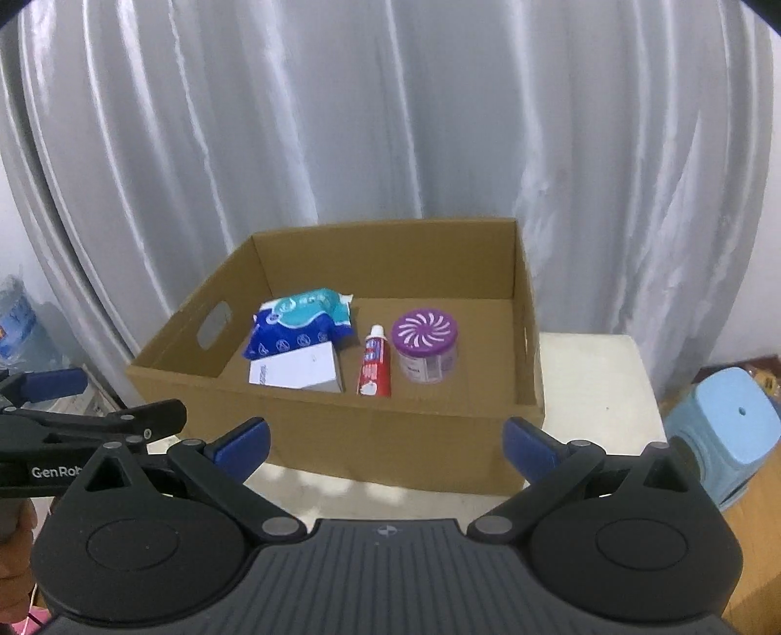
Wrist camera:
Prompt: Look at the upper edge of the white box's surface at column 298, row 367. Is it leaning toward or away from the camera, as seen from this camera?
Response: Away from the camera.

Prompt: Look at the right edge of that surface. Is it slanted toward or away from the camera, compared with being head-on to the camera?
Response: Toward the camera.

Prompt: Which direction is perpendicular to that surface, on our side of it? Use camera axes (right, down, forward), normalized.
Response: (-0.15, -0.81, -0.57)

